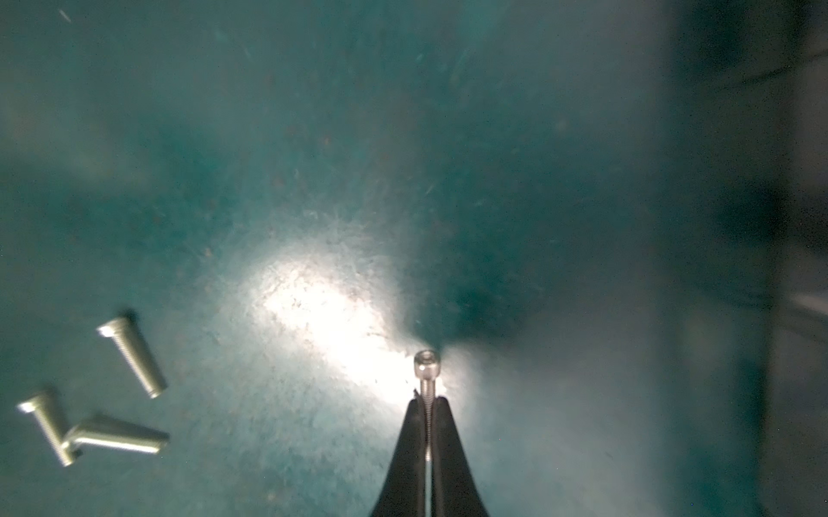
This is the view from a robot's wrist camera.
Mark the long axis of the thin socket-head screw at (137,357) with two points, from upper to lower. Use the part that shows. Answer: (113,319) and (160,394)
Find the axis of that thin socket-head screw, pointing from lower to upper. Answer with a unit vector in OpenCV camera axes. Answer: (-0.29, -0.91, -0.28)
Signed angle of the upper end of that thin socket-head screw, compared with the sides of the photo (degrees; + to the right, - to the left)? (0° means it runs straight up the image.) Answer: -32
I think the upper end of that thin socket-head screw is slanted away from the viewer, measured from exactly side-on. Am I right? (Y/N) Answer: N
